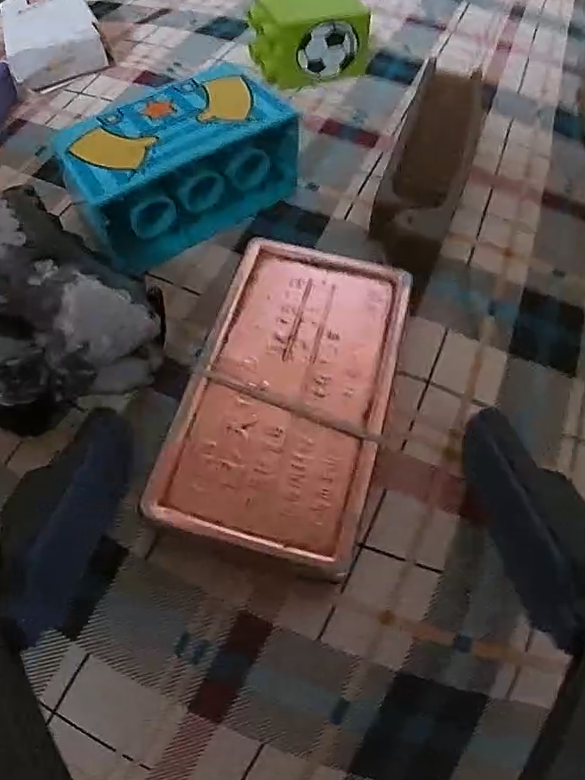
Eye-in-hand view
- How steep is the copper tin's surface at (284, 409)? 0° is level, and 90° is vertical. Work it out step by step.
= Normal (right, down, forward): (0.03, -0.42, -0.91)
Up: (0.01, -0.44, -0.90)
Result: 1 degree.
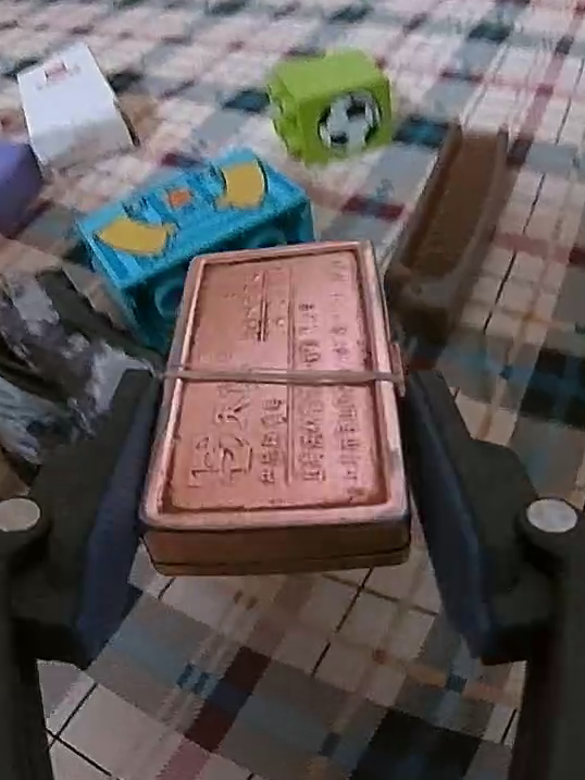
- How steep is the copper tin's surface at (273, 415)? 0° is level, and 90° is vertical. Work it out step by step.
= Normal (right, down, forward): (-0.09, -0.68, -0.72)
Up: (-0.10, -0.59, -0.80)
Result: 7 degrees.
